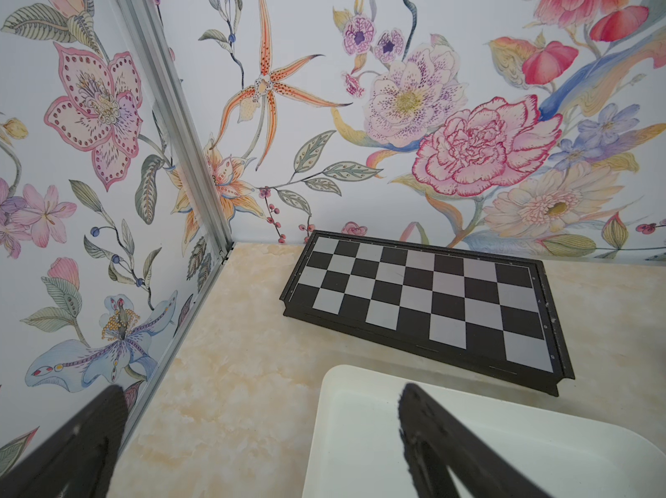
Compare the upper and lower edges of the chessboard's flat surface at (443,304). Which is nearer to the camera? Lower.
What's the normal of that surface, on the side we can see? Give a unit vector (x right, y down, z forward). [-0.05, -0.74, -0.67]
